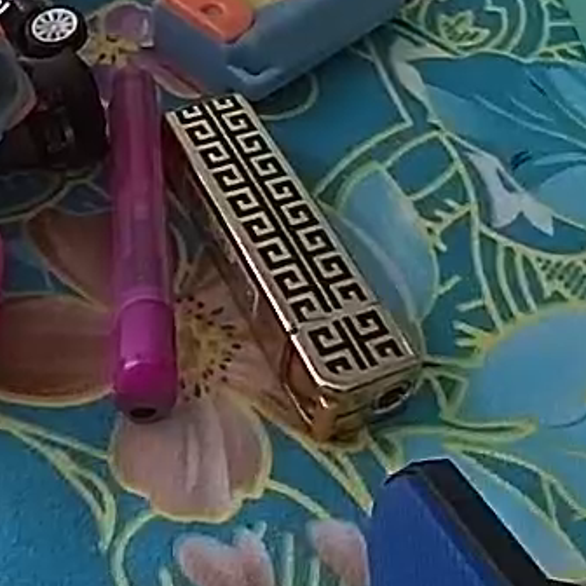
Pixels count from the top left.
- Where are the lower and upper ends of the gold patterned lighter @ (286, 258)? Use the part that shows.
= (373, 427) and (194, 91)
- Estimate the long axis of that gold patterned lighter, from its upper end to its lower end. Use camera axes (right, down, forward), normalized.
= (0.40, 0.75, -0.53)
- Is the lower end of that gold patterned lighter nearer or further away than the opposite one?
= nearer
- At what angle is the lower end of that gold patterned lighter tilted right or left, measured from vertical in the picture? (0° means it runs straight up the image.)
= right by 28°
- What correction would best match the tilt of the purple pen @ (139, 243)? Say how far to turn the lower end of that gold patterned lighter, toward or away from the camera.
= turn it toward the camera by 5°
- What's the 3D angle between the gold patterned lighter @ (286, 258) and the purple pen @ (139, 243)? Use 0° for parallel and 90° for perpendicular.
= 16°
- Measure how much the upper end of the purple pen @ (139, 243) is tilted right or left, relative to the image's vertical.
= left by 3°
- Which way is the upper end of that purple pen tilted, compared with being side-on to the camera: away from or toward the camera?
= away
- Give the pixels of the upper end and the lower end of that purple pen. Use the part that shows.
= (128, 68) and (146, 417)
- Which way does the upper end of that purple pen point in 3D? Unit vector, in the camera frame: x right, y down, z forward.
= (-0.13, -0.79, 0.60)
